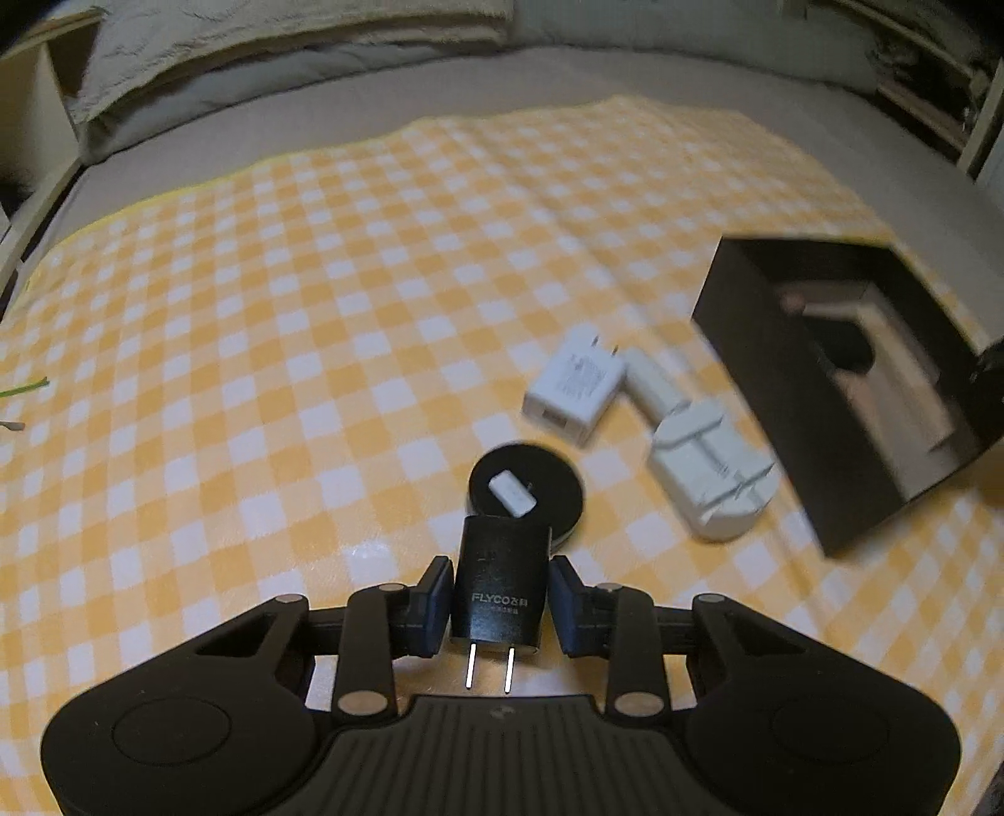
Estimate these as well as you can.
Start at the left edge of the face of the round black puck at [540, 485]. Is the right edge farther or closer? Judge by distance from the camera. Farther.
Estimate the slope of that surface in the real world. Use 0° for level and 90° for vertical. 6 deg.
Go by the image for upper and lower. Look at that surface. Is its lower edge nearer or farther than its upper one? Nearer.
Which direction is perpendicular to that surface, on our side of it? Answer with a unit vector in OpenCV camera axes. (0.11, -0.67, -0.74)
